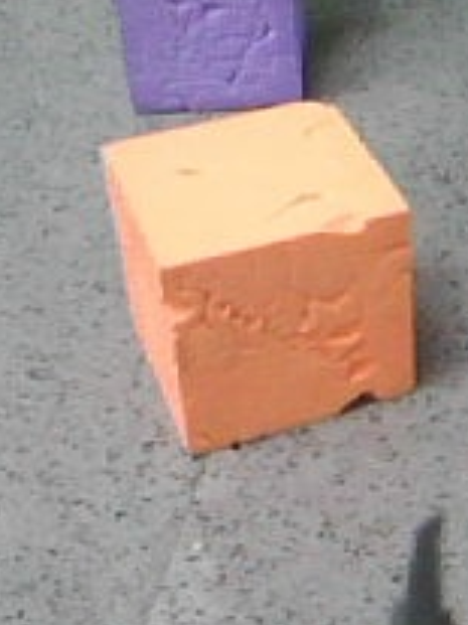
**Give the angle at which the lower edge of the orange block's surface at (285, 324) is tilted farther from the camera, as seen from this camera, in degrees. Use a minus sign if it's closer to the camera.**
37

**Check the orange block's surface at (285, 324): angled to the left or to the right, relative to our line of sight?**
to the right

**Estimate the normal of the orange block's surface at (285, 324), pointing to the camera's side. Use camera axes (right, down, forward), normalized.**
[0.29, 0.56, -0.78]

